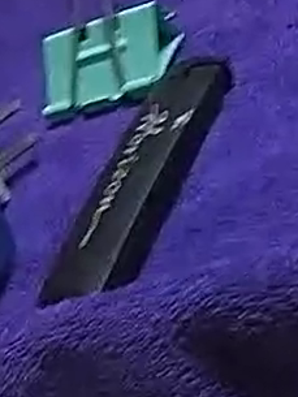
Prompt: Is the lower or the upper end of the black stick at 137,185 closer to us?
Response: the lower end

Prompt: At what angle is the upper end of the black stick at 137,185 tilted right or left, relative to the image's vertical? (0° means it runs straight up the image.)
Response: 29 degrees right

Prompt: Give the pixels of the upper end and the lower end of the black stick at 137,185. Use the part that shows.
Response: 215,55 and 69,321

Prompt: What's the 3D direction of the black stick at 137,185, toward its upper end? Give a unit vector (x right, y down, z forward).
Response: x=0.40, y=-0.73, z=0.55

